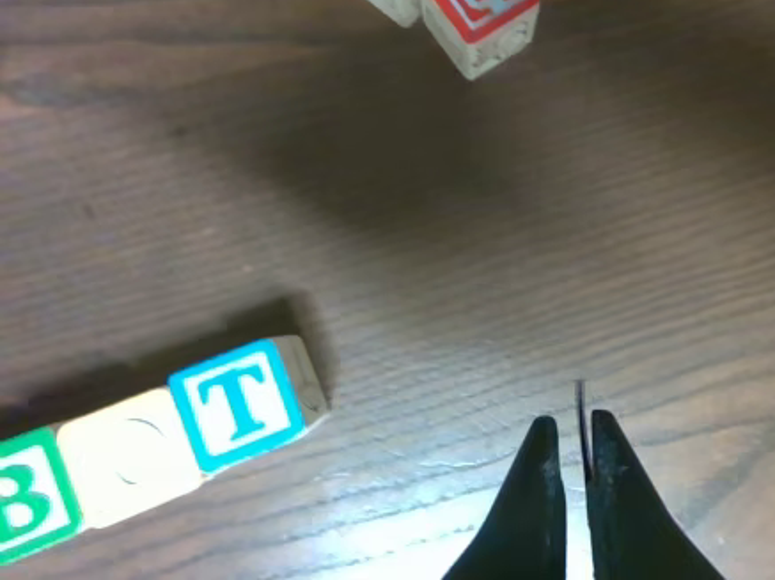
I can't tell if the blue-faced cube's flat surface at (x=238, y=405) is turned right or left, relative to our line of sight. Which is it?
Left.
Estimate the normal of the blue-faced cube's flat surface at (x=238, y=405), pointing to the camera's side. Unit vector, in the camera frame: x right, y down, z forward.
(-0.13, -0.05, -0.99)
